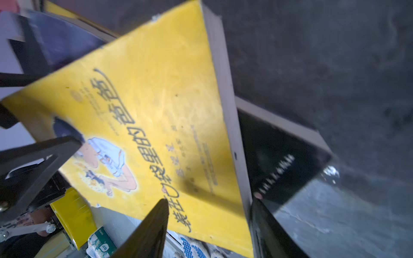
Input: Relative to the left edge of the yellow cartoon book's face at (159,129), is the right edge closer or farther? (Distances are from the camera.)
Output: closer
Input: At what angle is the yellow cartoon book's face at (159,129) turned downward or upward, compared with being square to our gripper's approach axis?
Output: 2 degrees down
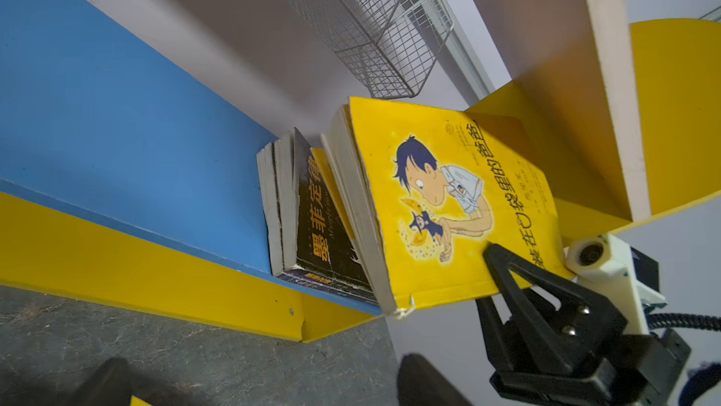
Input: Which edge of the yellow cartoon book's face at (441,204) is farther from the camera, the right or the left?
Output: right
